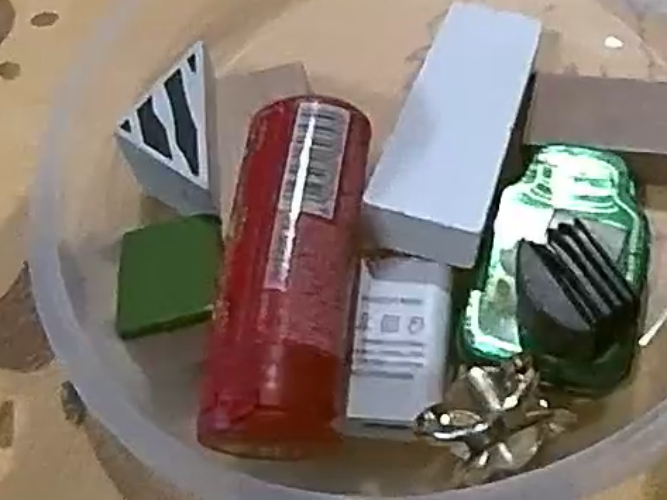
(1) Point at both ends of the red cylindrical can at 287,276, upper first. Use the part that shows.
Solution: 319,95 and 263,458
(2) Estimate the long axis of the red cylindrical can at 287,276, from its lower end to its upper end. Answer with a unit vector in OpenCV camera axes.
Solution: x=0.13, y=-0.90, z=0.41
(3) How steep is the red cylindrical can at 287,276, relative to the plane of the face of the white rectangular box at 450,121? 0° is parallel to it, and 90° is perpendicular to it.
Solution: 12°.
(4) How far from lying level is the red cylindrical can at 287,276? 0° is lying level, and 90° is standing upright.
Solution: 3°.
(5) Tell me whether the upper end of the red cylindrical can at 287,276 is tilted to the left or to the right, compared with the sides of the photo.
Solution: To the right.
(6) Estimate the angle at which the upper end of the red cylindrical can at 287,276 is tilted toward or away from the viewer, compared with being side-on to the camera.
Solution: Away from the viewer by 23°.
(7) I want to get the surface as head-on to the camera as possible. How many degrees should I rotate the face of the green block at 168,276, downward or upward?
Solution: Turn it downward by 47°.
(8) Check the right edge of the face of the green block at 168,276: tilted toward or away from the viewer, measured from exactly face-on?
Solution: Toward the viewer.
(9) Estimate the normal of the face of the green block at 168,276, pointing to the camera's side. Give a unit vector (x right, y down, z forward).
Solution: x=-0.14, y=-0.73, z=-0.67
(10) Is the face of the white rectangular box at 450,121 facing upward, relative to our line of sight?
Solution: Yes.
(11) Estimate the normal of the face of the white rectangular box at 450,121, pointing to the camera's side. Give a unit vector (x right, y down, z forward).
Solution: x=-0.05, y=-0.60, z=-0.80
